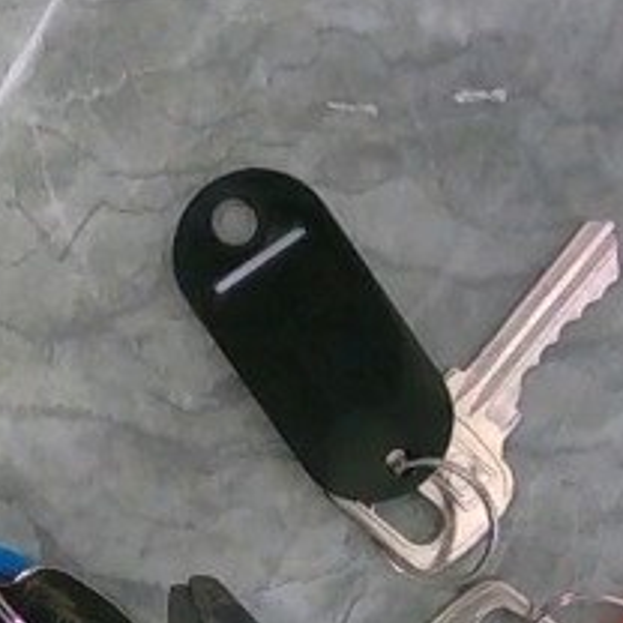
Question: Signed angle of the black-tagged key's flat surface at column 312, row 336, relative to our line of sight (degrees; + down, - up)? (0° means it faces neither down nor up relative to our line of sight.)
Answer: 0

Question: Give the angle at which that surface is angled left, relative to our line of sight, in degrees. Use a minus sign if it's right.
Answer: -9

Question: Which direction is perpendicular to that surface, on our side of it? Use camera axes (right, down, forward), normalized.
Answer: x=0.16, y=-0.02, z=-0.99

